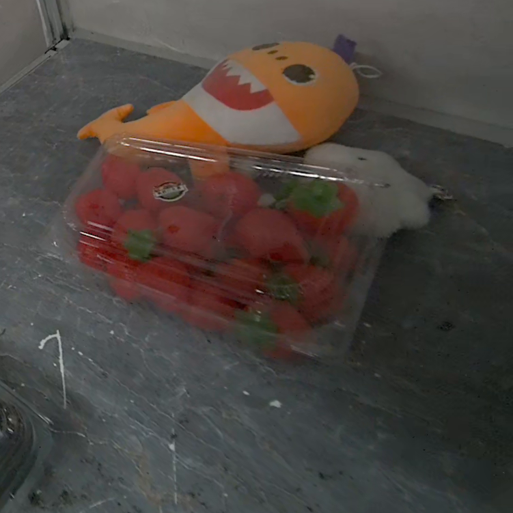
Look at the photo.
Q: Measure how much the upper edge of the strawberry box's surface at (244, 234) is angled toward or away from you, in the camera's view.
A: Away by 35 degrees.
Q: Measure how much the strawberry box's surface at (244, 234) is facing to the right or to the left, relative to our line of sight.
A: Right by 5 degrees.
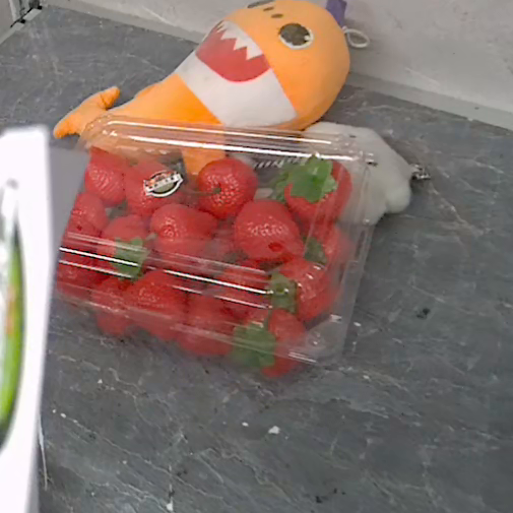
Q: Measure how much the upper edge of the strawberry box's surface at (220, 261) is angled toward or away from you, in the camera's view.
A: Away by 36 degrees.
